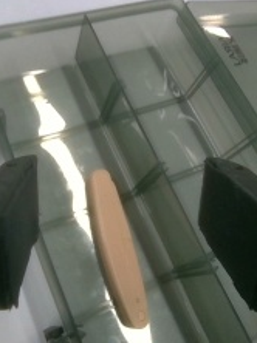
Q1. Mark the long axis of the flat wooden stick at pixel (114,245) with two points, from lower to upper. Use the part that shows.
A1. (136,330) and (94,169)

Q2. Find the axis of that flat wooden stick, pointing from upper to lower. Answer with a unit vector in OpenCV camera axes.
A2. x=0.27, y=0.92, z=-0.28

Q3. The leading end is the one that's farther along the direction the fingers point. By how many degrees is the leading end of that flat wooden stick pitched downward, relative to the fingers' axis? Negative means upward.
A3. -51

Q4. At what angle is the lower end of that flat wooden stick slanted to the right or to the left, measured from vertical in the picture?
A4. 15° to the right

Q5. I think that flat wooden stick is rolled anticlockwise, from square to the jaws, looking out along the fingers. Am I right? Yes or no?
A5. yes

